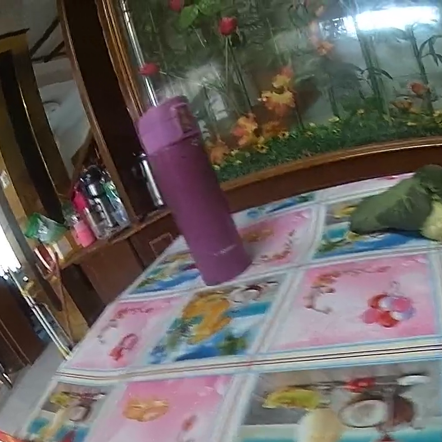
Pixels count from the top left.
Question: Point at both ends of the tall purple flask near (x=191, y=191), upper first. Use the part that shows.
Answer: (x=155, y=105) and (x=231, y=278)

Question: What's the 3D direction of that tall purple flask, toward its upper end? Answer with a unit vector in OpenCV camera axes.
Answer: x=-0.40, y=-0.88, z=-0.24

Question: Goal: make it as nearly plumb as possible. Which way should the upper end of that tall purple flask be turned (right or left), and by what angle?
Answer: Turn it right by 1°.

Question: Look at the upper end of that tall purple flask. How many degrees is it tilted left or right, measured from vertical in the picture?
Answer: Left by 24°.

